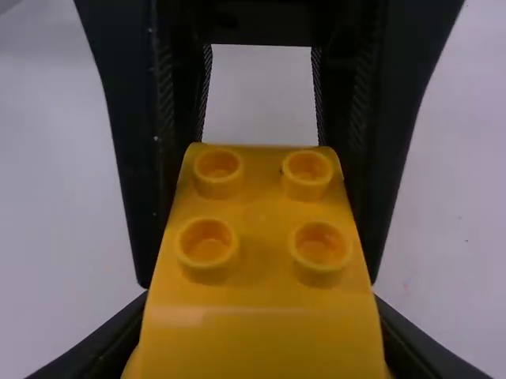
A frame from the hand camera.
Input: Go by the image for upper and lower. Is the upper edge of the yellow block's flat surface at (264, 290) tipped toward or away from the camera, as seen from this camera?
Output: away from the camera
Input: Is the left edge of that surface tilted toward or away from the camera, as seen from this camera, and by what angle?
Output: toward the camera by 4 deg
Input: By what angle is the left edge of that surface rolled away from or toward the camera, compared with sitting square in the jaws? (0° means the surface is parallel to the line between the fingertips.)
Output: toward the camera by 3 deg
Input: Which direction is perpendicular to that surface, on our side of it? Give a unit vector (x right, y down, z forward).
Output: (0.04, -0.65, -0.76)
